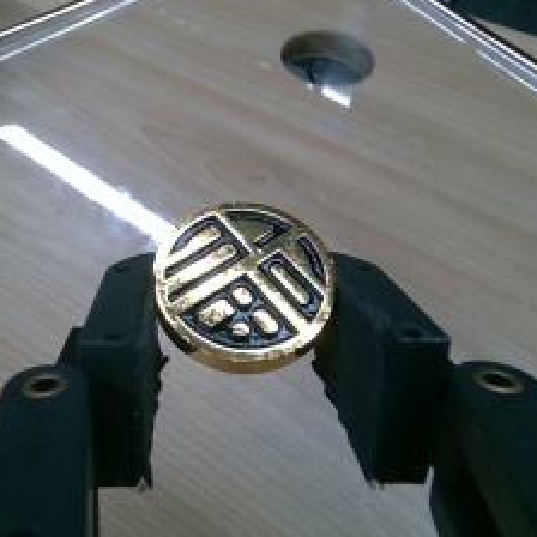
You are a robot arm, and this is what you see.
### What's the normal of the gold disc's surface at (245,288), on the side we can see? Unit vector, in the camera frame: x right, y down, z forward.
x=0.06, y=-0.57, z=-0.82

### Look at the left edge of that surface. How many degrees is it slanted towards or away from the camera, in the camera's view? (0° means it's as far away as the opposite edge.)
Towards by 2°.

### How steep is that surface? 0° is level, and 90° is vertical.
3°.

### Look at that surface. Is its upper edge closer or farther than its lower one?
Farther.

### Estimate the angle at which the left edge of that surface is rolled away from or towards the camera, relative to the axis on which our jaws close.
Away by 4°.

